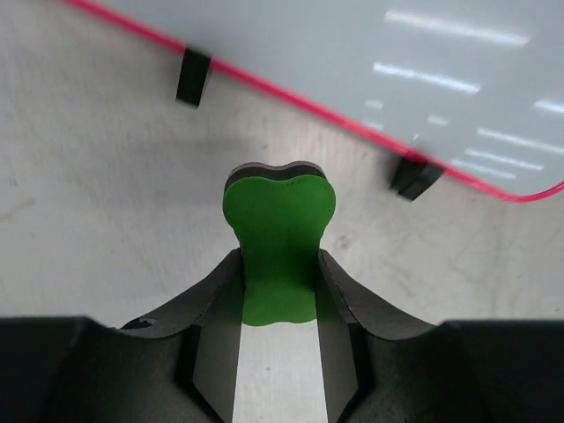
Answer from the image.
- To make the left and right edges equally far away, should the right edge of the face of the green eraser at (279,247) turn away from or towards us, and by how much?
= Turn it towards us by 5 degrees
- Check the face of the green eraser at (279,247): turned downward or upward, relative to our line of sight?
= Down
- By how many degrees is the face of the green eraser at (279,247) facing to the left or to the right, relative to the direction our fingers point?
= Right by 5 degrees
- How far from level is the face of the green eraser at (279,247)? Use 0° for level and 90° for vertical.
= 12 degrees
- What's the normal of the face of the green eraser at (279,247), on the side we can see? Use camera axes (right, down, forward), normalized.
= (0.07, 0.41, -0.91)
